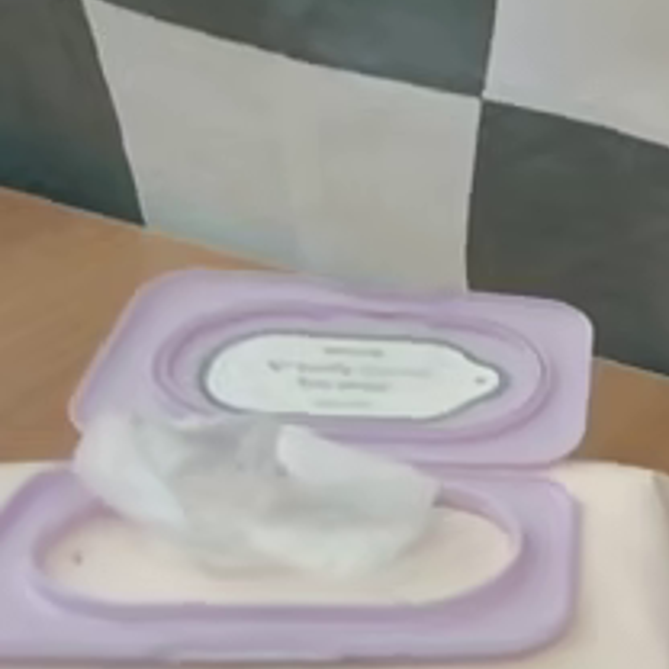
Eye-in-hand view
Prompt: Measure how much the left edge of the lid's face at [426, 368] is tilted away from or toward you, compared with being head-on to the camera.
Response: away by 5 degrees

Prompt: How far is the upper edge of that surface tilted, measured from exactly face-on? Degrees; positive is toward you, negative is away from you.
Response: -48

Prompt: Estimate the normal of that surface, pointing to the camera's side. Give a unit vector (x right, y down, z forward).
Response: (-0.09, -0.76, -0.65)

